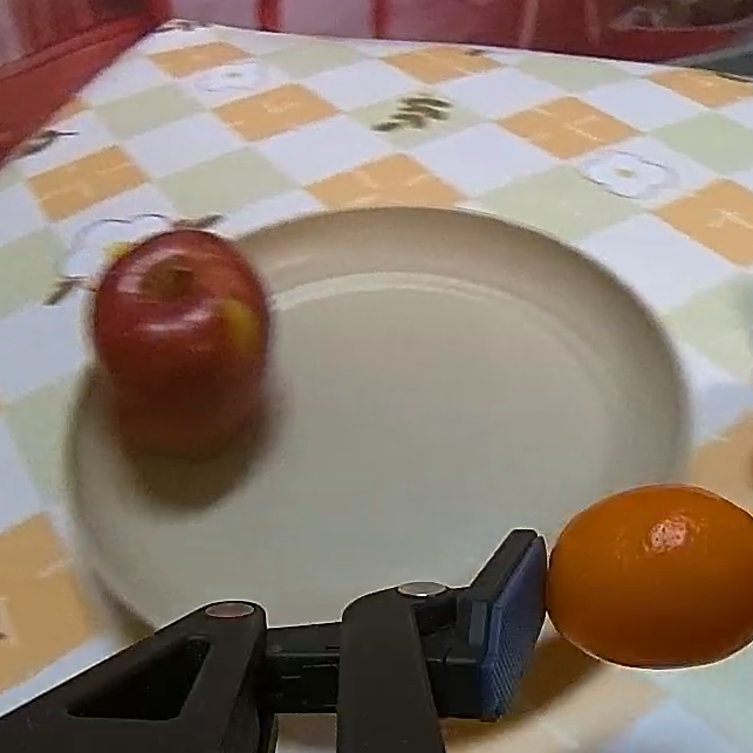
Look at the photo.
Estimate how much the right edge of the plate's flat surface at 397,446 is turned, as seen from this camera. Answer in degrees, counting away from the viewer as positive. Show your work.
Normal (right, down, forward): x=-0.08, y=-0.70, z=-0.71
Result: -6

